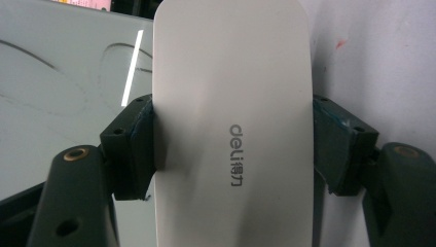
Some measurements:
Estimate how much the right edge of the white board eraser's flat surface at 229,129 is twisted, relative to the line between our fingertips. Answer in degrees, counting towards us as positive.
1
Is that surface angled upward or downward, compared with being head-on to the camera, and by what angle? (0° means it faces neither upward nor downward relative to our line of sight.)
2 deg down
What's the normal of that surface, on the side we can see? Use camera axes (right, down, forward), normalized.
(-0.02, 0.02, -1.00)
